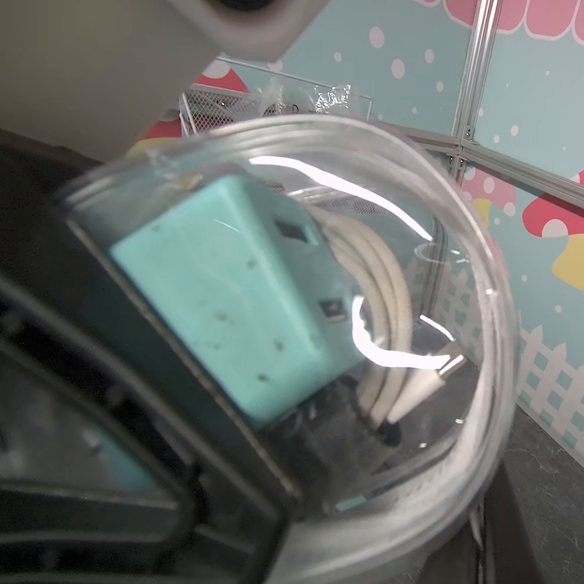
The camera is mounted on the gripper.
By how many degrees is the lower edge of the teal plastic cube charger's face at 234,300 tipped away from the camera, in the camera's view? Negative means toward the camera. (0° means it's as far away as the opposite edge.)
0
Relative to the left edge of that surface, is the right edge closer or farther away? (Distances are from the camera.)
closer
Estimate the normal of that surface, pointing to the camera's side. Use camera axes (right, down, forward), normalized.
[-0.46, -0.02, -0.89]
